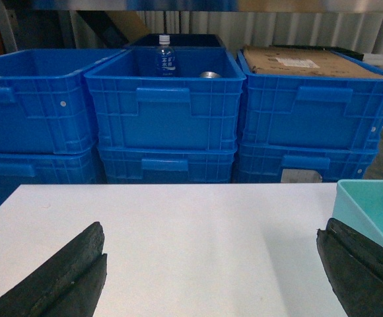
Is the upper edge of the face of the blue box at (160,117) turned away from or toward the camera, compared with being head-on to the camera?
Toward.
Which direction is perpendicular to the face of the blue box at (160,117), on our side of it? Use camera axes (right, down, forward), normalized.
[-0.02, 0.53, -0.85]
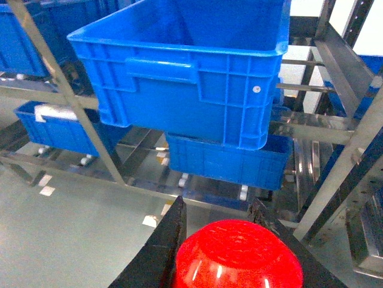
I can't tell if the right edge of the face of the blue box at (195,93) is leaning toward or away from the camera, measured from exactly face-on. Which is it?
Toward.
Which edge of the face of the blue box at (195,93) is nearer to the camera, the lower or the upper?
Upper.
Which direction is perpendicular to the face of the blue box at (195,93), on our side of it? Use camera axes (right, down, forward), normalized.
[-0.31, 0.67, -0.67]
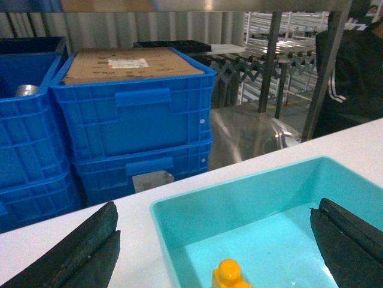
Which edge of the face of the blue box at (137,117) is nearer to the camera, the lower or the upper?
Upper.
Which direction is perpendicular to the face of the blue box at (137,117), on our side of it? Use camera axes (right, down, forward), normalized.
[0.31, 0.49, -0.82]
